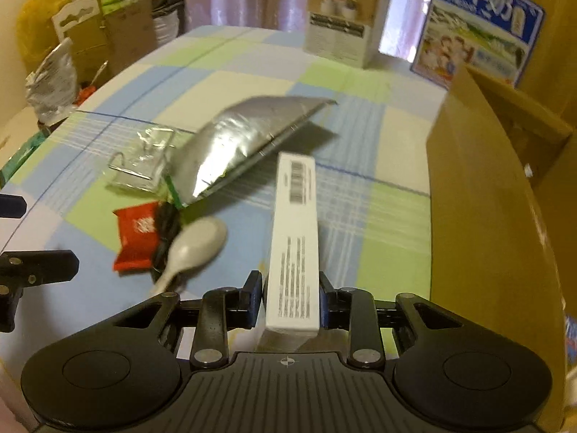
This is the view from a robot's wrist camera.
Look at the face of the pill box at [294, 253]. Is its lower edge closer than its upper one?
Yes.
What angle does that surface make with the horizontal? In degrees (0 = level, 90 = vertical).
2°.
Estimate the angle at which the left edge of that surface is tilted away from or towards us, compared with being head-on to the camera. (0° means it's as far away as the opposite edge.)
6° towards us.
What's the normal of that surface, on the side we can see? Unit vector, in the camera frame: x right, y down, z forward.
x=0.07, y=-0.61, z=-0.79
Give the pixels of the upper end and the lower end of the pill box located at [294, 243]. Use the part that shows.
[295, 153] and [293, 332]
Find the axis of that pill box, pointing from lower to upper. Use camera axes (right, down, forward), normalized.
x=0.02, y=-0.79, z=0.62
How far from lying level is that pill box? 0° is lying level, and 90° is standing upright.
2°.
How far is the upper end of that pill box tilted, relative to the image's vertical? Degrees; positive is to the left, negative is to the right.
-1
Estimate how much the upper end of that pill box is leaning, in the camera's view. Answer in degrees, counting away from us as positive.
37
